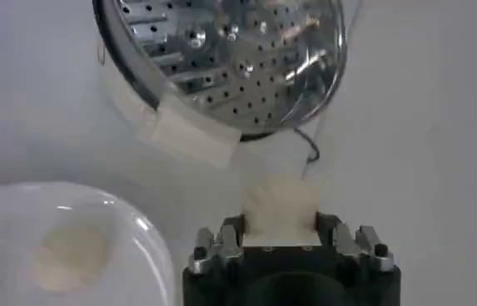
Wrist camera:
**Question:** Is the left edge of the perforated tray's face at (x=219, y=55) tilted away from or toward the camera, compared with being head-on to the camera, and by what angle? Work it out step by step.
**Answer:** Normal (right, down, forward): [0.45, -0.09, -0.89]
Result: Toward by 26°.

